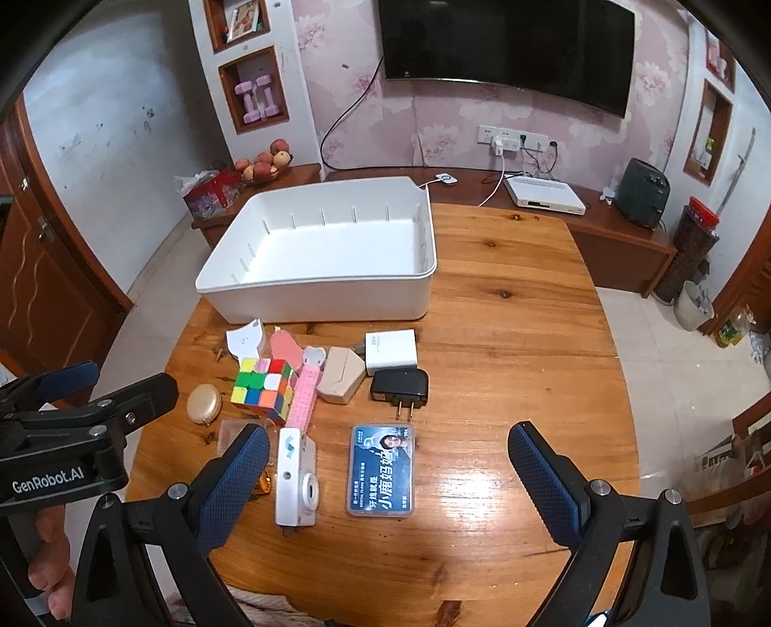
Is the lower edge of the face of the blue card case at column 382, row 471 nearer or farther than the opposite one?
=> Nearer
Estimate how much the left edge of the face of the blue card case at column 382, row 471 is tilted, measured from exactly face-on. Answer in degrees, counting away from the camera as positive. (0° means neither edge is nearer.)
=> 6
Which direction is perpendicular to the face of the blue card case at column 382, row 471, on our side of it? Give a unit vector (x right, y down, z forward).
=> x=-0.09, y=-0.64, z=-0.76
